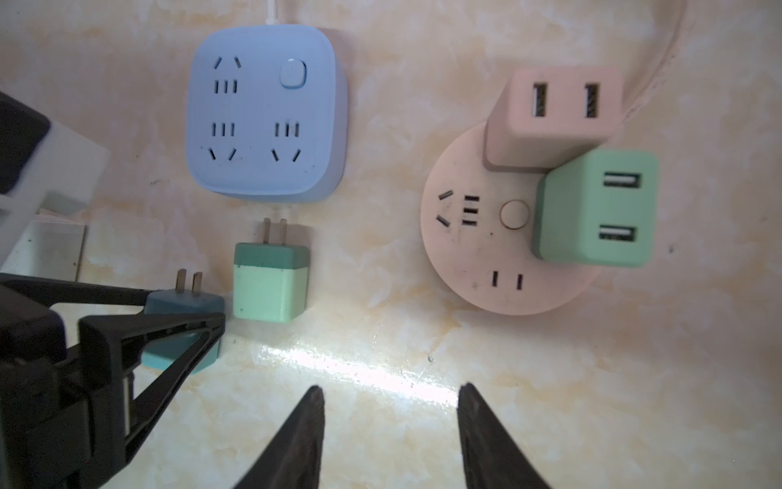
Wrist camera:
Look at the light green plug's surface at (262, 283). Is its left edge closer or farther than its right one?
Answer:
farther
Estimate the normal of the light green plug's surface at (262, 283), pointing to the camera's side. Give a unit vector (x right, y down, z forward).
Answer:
(-0.12, 0.00, -0.99)
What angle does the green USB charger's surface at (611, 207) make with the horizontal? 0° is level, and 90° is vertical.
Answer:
1°
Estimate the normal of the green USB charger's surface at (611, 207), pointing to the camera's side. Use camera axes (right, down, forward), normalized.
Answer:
(-0.14, -0.02, -0.99)
